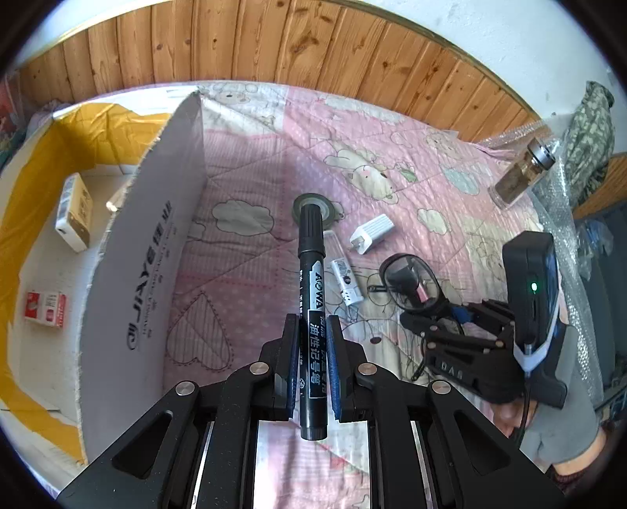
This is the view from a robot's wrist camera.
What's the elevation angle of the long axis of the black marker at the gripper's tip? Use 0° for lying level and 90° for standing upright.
1 deg
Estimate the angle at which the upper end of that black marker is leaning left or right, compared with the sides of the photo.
Left by 1 deg
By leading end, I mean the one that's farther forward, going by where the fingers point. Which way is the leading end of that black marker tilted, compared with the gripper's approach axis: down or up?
Up
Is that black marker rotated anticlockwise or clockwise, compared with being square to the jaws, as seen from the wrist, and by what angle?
Anticlockwise by 1 deg
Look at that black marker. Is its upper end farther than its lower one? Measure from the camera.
Yes
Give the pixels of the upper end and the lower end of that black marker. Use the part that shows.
(310, 204) and (313, 440)
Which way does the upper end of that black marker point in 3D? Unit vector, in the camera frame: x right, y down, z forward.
x=-0.02, y=-0.90, z=0.44
